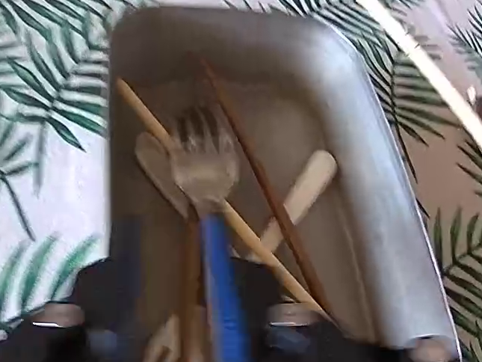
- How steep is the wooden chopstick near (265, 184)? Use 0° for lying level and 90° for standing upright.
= 2 degrees.
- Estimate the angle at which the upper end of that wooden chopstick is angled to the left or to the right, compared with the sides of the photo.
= 26 degrees left.
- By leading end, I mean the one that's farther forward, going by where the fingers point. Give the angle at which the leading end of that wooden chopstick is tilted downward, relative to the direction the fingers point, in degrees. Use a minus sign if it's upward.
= -42
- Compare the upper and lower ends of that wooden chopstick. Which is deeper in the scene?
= Upper.
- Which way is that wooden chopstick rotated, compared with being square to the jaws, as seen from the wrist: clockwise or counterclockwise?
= CCW.
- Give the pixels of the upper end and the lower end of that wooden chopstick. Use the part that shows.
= (200, 57) and (326, 311)
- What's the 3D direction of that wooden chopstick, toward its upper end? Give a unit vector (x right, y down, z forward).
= [-0.41, -0.85, 0.32]
